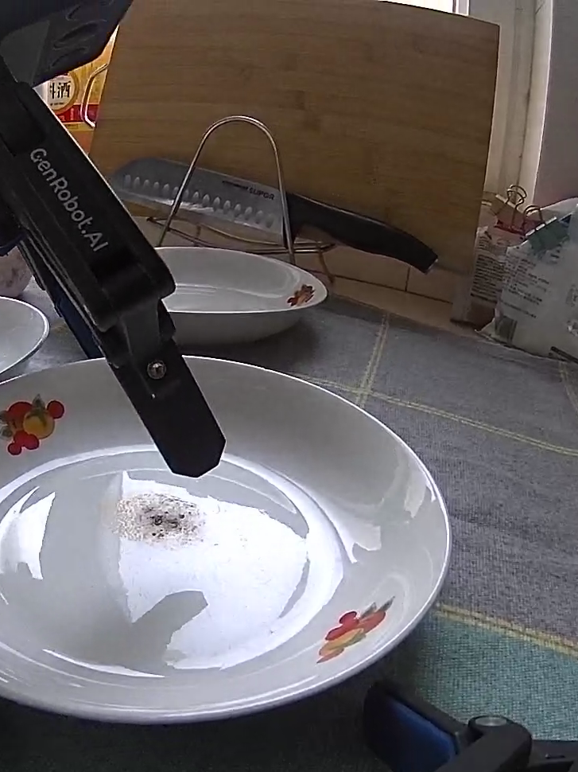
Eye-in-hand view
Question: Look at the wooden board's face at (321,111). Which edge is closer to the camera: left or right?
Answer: right

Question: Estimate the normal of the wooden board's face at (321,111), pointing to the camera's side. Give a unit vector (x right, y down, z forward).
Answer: x=-0.18, y=0.05, z=-0.98

